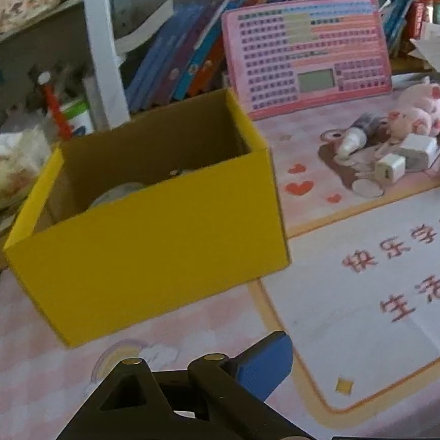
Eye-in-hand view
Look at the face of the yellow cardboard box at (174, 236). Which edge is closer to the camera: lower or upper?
upper
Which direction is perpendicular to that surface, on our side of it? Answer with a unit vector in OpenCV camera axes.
[0.17, 0.52, -0.84]
